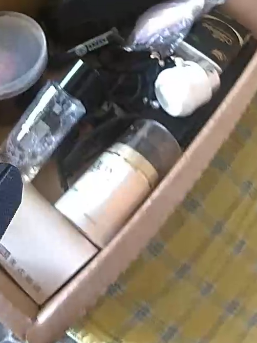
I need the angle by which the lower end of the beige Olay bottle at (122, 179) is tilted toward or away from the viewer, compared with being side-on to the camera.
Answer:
18 deg toward
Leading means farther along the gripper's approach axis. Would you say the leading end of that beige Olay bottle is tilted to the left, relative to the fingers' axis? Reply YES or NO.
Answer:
NO
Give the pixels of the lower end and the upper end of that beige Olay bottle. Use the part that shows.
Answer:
(77, 229) and (165, 128)
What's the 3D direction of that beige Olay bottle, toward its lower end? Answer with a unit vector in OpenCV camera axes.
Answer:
x=-0.61, y=0.72, z=-0.33
